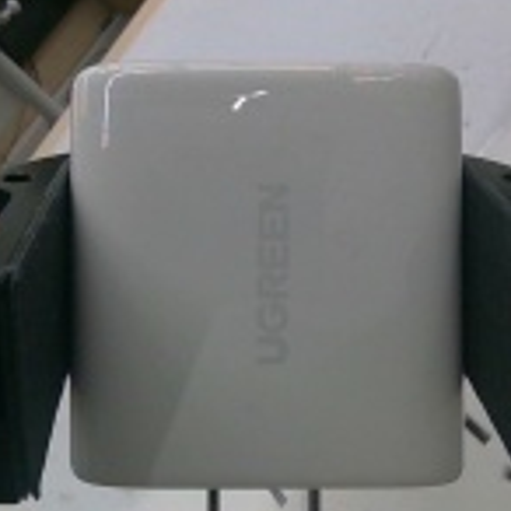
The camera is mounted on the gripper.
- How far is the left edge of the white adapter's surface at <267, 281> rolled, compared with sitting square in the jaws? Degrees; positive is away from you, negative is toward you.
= 2
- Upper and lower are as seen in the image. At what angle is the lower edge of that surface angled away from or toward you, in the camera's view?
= 3° away
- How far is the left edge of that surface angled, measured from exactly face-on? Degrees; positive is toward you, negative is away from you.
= 3
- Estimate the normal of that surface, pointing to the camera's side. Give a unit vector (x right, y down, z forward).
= [0.04, 0.02, -1.00]
